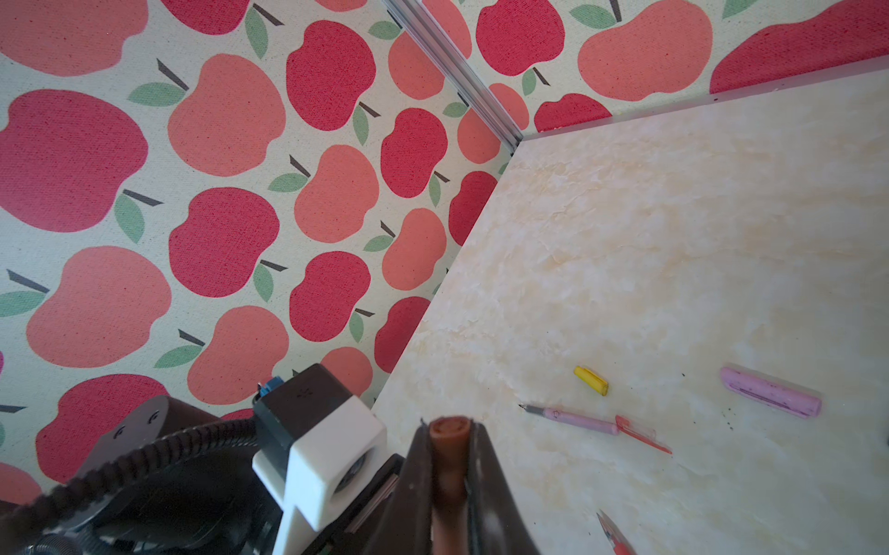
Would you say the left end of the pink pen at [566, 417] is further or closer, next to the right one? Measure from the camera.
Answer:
further
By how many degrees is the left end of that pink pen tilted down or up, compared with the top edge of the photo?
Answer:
14° up
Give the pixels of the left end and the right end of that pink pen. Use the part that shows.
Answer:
[519, 406] and [619, 430]
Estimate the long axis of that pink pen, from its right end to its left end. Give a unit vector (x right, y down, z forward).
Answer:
[-0.65, 0.10, 0.75]
